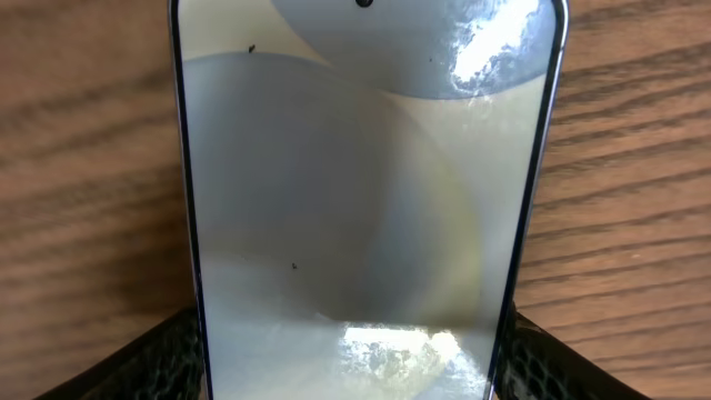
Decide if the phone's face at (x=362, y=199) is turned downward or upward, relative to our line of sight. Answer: downward
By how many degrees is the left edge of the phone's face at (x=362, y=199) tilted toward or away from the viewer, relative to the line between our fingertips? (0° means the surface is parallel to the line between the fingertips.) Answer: away from the viewer by 1 degree
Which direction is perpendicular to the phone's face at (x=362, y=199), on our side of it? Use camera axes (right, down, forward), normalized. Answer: [-0.01, 0.30, -0.96]
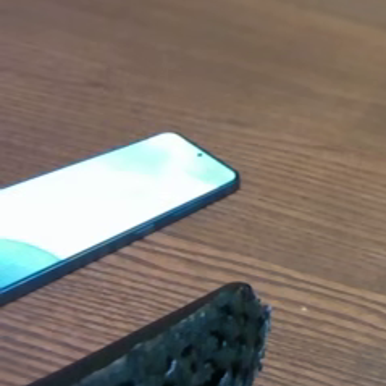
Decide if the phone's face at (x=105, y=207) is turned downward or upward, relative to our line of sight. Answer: upward
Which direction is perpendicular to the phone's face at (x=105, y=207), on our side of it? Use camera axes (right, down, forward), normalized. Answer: [-0.07, -0.76, -0.64]
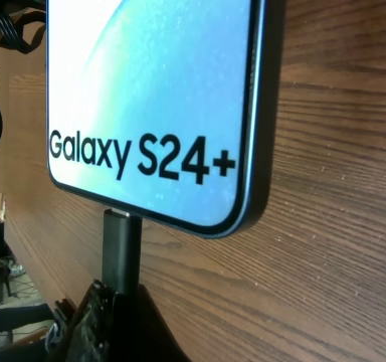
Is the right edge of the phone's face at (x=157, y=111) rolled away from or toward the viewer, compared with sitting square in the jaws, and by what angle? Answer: toward the viewer by 48 degrees
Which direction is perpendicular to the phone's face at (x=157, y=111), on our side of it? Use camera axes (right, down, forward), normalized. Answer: [-0.60, 0.06, -0.80]
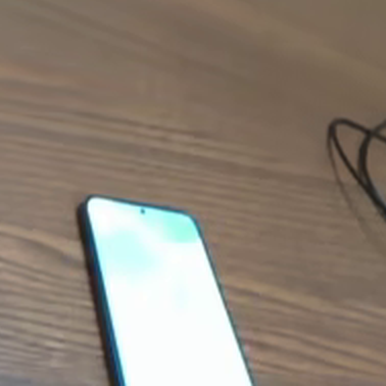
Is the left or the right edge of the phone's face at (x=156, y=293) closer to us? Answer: the left edge
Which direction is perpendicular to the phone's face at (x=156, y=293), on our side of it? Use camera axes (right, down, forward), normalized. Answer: [0.56, -0.59, -0.59]
